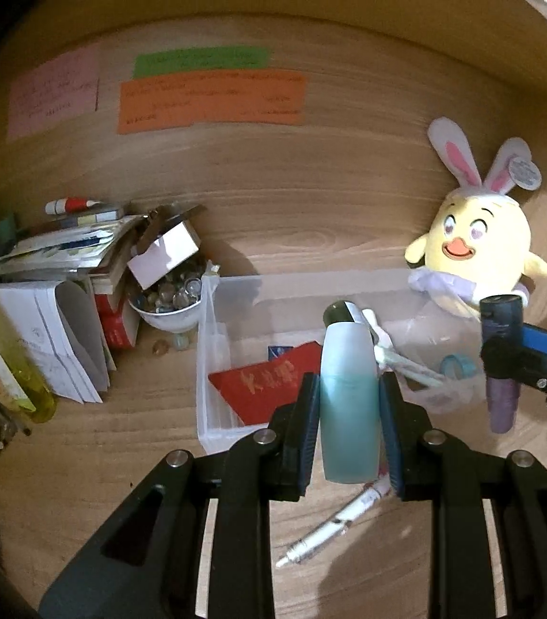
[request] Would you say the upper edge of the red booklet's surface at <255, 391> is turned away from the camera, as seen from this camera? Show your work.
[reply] Normal (right, down, forward): [0.39, -0.82, -0.43]
Result: yes
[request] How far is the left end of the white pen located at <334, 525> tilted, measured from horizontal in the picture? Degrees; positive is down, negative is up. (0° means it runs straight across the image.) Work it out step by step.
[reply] Ends: left <275, 566>; right <390, 478>
Result: 37
